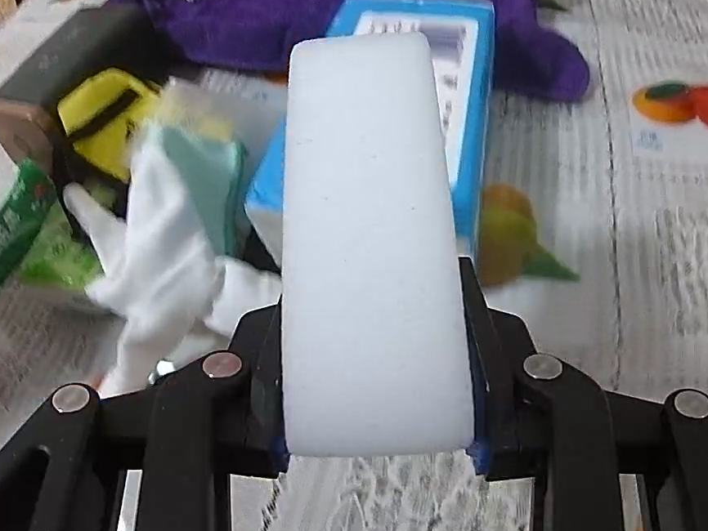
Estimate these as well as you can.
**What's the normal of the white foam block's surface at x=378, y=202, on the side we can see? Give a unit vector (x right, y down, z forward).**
x=-0.10, y=-0.31, z=-0.94

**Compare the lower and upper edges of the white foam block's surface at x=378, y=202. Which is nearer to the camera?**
lower

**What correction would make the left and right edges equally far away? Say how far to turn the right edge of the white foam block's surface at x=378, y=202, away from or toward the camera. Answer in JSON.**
{"turn": "away", "degrees": 4}

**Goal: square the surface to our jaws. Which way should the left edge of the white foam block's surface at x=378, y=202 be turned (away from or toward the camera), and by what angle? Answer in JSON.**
{"turn": "toward", "degrees": 3}

